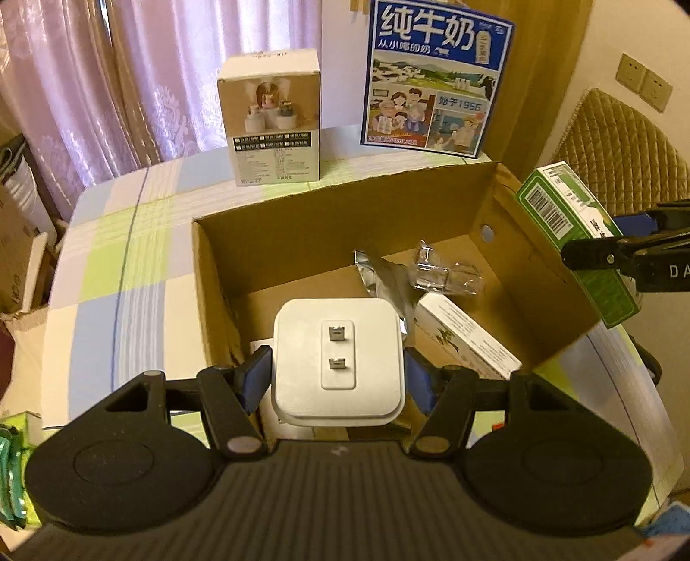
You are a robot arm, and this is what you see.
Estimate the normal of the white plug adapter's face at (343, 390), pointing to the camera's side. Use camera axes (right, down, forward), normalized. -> x=0.00, y=-0.44, z=-0.90
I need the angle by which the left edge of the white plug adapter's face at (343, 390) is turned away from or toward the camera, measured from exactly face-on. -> 0 degrees.
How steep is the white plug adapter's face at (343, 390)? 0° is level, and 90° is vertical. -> 9 degrees.
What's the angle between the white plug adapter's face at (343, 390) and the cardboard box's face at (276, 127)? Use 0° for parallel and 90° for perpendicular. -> 82 degrees.
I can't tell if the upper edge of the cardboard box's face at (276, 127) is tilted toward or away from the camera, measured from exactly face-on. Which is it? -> Toward the camera.
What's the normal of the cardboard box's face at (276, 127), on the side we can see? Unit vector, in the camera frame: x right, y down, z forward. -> x=0.12, y=0.82, z=-0.55
